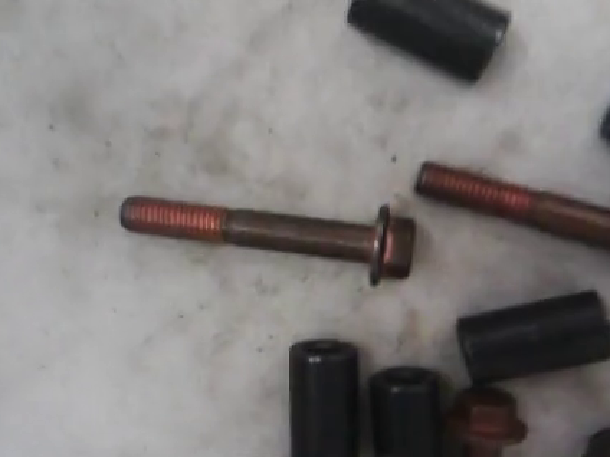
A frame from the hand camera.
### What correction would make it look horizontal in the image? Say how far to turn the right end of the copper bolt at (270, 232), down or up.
Turn it up by 8°.

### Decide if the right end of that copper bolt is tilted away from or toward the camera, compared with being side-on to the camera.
Toward.

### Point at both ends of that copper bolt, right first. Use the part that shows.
(413, 252) and (121, 211)

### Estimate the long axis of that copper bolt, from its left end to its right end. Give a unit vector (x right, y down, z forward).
x=0.98, y=0.13, z=-0.15

